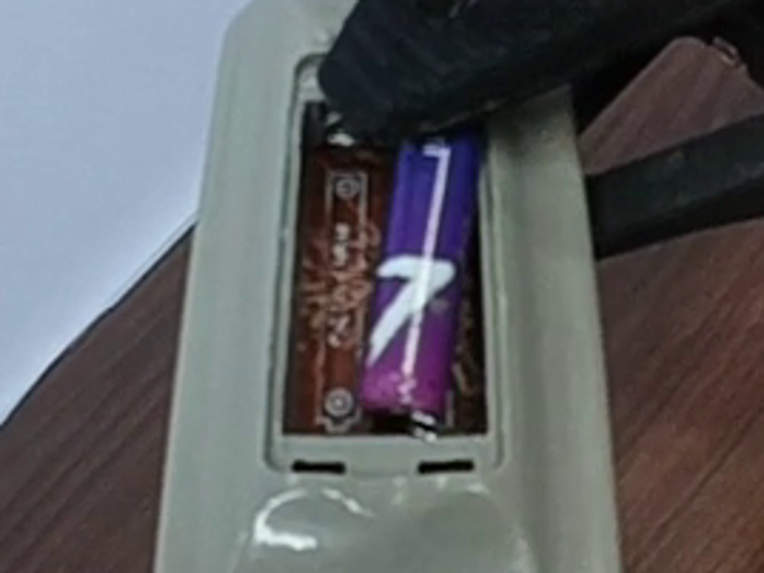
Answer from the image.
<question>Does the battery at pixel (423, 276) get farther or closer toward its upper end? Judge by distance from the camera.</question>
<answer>farther</answer>
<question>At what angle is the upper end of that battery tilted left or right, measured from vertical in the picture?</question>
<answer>right by 8 degrees</answer>
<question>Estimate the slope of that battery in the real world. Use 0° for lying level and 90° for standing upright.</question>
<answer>13 degrees</answer>
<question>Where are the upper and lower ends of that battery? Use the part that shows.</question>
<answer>(442, 127) and (403, 425)</answer>
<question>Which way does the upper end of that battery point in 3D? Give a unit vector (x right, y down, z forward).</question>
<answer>[0.14, -0.91, 0.40]</answer>
